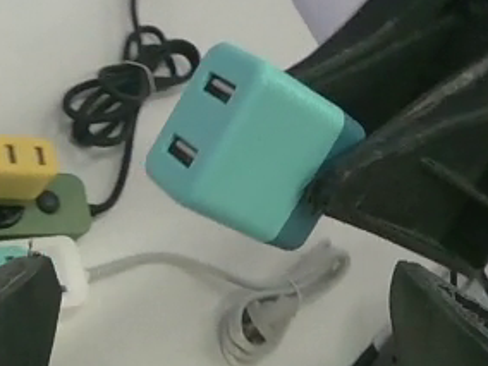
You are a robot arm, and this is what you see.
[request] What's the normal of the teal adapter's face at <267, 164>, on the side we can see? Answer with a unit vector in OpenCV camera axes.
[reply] (0.50, 0.37, -0.78)
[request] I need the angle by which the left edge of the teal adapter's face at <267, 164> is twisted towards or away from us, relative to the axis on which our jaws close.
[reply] 31 degrees towards us
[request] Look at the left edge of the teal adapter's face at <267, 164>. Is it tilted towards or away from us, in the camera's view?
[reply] Towards us
